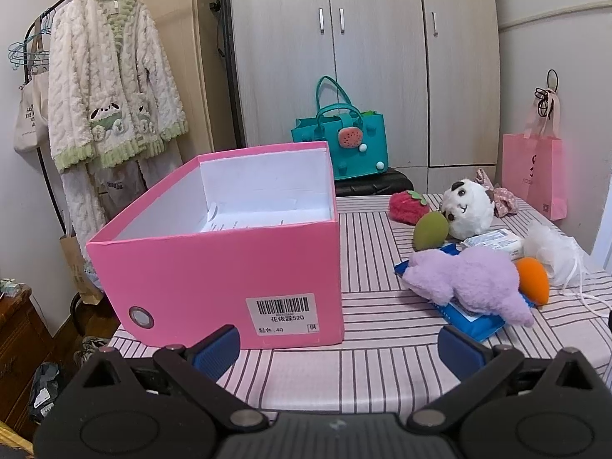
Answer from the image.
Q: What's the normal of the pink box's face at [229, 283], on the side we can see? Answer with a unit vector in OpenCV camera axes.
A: x=-0.03, y=0.46, z=-0.89
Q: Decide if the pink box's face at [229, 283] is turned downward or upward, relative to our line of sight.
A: Down
